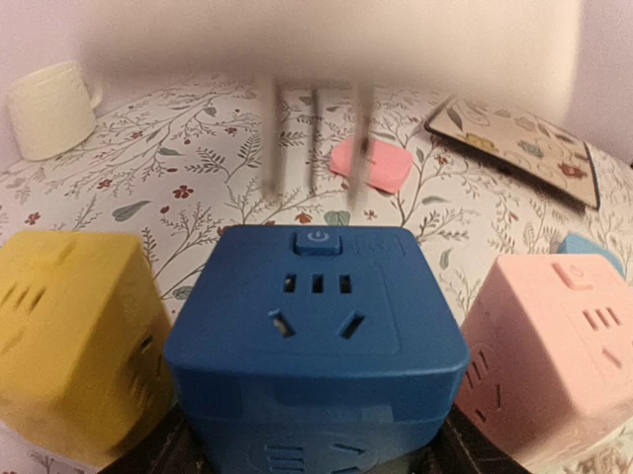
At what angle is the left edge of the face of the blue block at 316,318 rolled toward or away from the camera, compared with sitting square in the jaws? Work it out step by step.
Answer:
Normal (right, down, forward): [0.02, -0.80, -0.60]
Line between the fingertips: [1.00, 0.00, 0.00]
Result: 1° toward.
